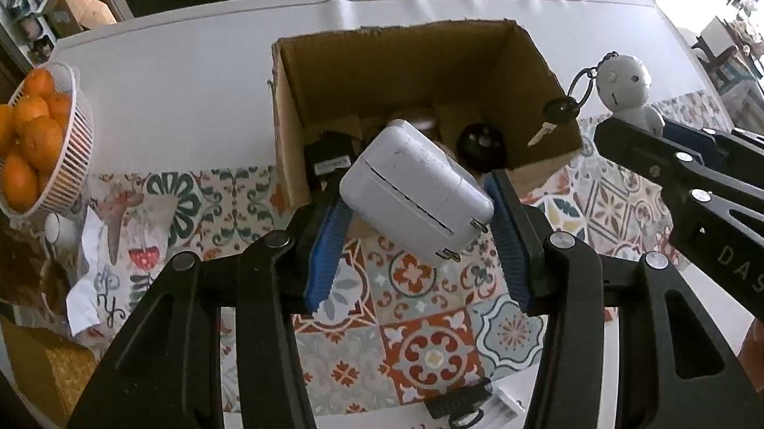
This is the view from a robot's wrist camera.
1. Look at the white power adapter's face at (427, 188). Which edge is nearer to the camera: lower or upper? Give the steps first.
Normal (right, down, forward): [-0.12, 0.41, -0.90]
Result: Upper.
